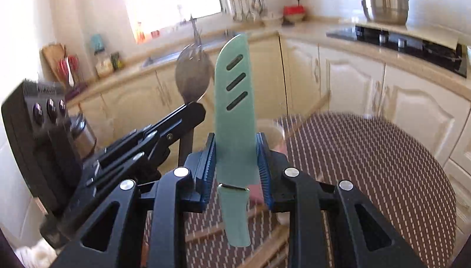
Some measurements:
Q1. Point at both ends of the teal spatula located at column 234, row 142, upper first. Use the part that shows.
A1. column 233, row 35 and column 236, row 246

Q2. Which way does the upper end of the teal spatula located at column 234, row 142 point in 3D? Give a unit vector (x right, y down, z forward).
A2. [-0.01, -0.95, -0.30]

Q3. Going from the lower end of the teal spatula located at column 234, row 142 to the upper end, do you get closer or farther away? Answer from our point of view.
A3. closer

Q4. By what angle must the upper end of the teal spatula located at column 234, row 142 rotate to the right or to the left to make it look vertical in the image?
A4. turn it to the right by 1 deg

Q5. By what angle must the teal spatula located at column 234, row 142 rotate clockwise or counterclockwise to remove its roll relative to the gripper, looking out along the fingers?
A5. turn it clockwise by 1 deg

